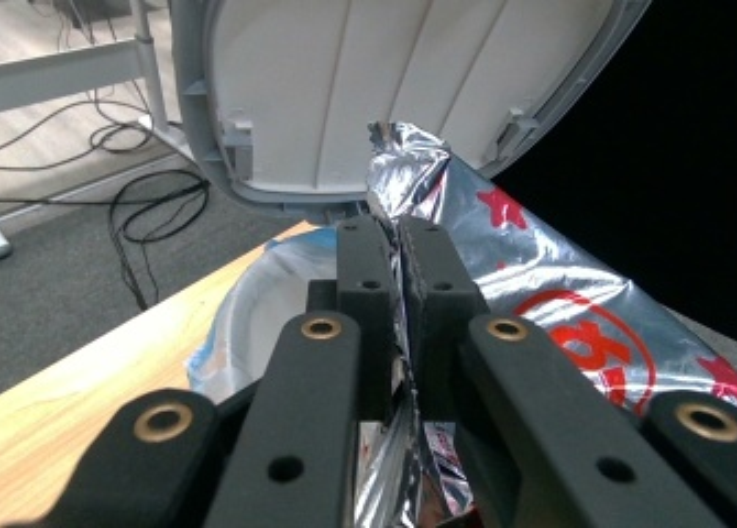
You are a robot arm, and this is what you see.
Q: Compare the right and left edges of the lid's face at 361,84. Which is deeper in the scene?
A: right
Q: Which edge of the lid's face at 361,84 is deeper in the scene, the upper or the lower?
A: lower
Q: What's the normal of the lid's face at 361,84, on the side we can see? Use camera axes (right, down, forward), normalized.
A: [0.25, 0.87, -0.43]
